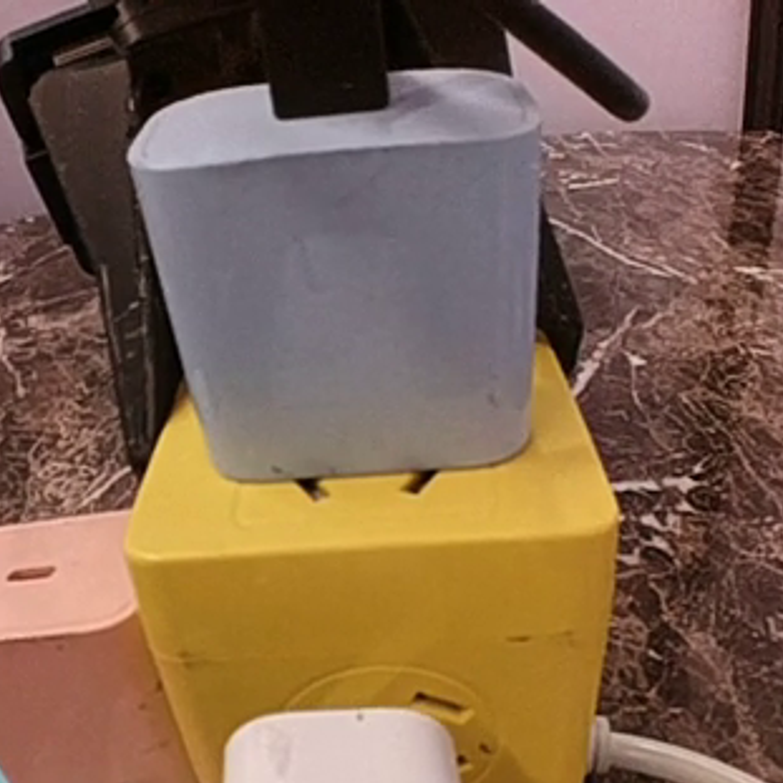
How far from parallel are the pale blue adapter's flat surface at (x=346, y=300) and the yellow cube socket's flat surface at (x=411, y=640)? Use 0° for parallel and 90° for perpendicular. 5°.
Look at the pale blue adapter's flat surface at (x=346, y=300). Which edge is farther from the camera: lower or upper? Lower.
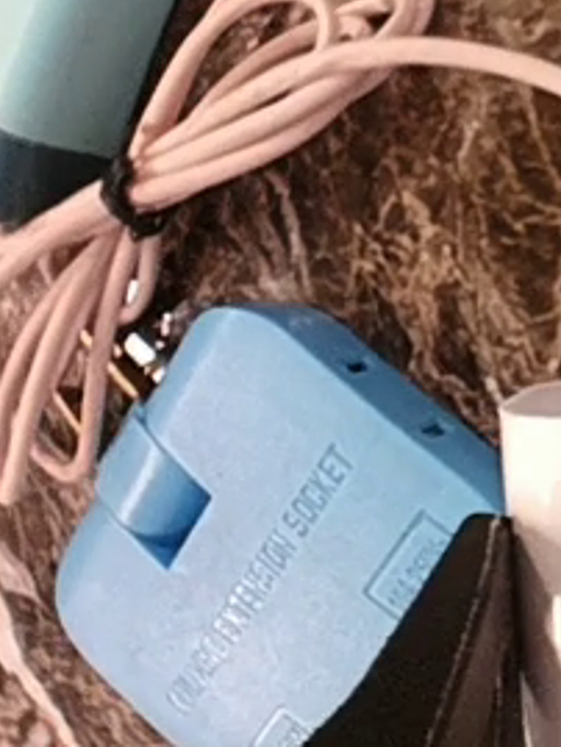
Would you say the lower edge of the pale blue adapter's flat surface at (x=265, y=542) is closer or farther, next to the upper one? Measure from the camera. Farther.
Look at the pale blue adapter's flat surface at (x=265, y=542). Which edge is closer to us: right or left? Right.
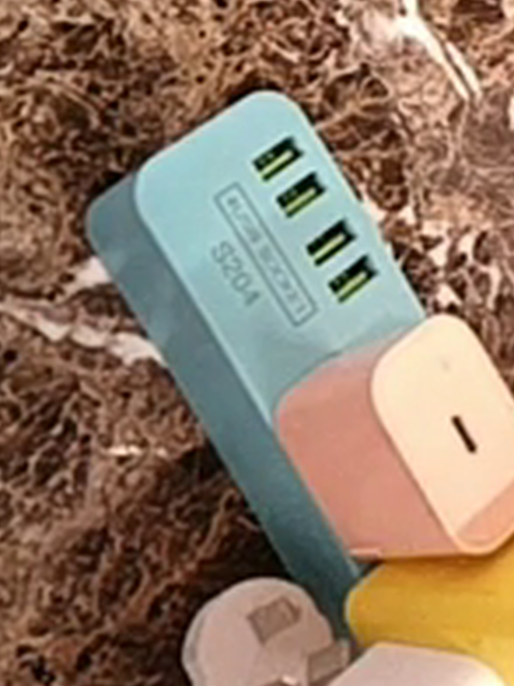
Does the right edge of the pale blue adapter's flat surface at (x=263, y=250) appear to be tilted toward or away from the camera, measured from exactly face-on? Away.
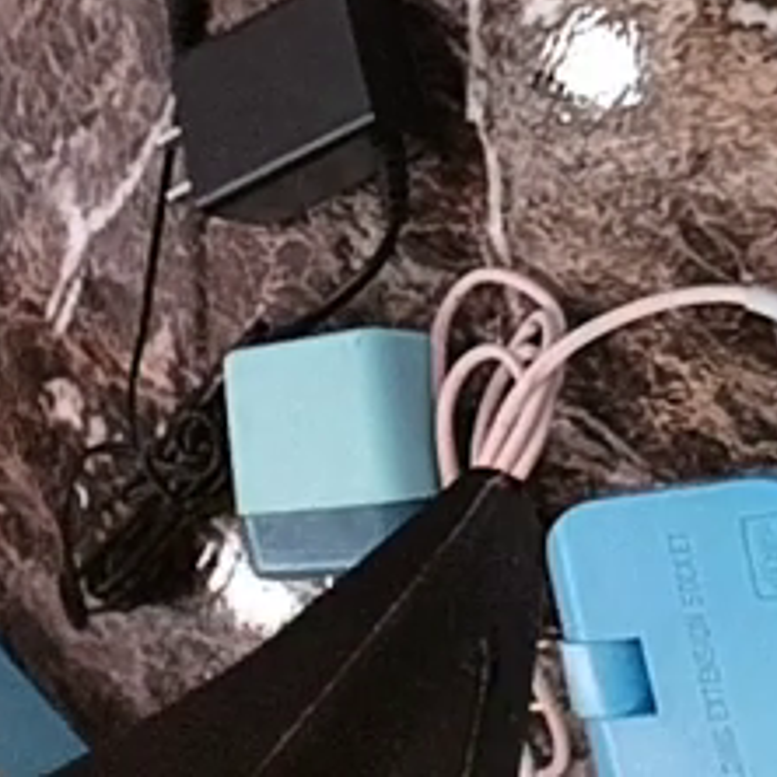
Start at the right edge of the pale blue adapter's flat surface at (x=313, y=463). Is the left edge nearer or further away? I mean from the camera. Further away.
